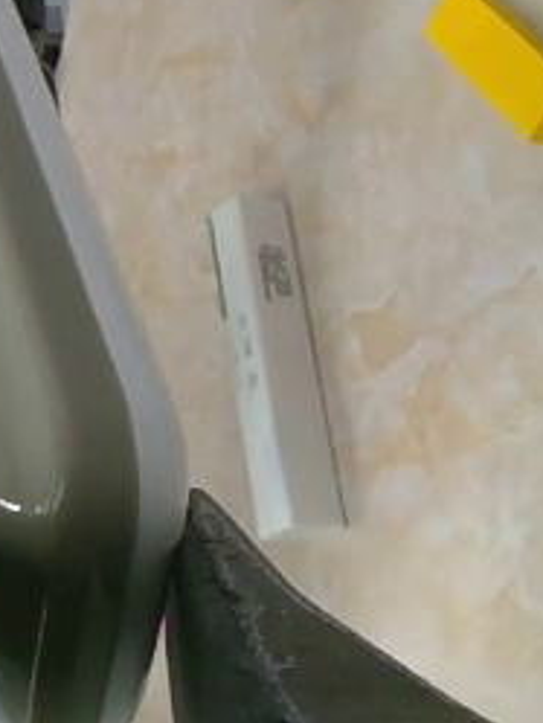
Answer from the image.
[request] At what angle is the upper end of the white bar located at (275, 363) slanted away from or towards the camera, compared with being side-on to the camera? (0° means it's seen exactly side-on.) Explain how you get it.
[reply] Ends: upper (245, 195); lower (306, 532)
Axis, lower to upper (right, down, forward): x=-0.17, y=-0.93, z=0.32
Result: Away by 19 deg
